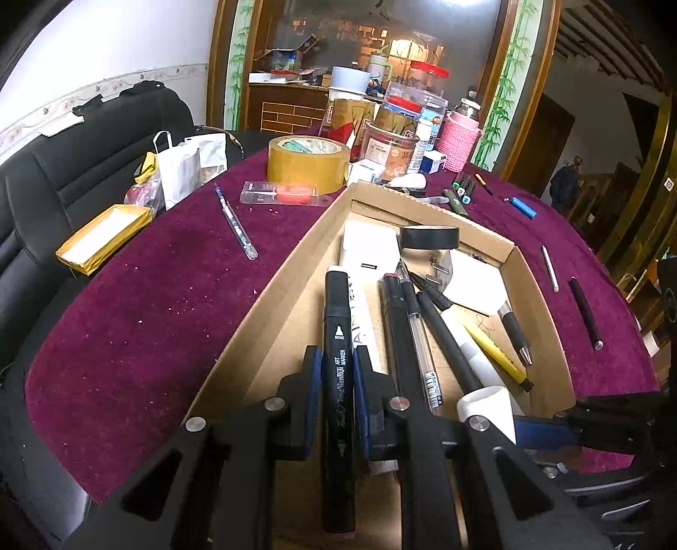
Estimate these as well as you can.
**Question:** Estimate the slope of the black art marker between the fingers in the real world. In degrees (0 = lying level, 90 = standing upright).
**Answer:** 3°.

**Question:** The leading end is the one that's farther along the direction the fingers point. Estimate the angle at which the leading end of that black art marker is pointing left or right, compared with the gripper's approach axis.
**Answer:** 1° left.

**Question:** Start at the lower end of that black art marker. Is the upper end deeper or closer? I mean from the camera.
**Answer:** Deeper.

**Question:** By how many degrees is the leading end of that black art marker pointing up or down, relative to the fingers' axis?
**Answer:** 34° up.

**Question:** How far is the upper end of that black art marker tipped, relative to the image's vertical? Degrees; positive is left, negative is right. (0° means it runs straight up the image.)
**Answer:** 1

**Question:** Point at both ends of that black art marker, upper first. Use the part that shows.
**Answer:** [335, 270] and [340, 533]

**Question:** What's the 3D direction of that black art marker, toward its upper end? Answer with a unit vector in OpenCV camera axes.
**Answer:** x=-0.02, y=-0.73, z=0.68

